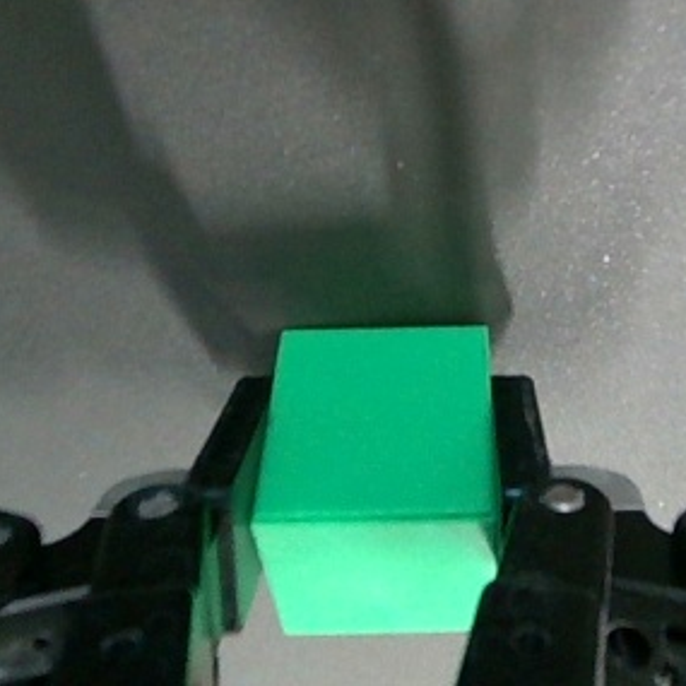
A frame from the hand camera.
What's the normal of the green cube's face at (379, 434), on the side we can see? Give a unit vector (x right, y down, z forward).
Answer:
(-0.08, -0.61, -0.79)
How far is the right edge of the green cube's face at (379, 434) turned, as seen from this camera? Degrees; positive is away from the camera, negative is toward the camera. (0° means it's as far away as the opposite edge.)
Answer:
-4
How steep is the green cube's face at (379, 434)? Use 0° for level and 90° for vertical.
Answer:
88°
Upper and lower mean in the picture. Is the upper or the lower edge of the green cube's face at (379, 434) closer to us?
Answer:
the lower edge
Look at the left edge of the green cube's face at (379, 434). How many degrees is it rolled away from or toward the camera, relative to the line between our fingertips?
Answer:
1° toward the camera
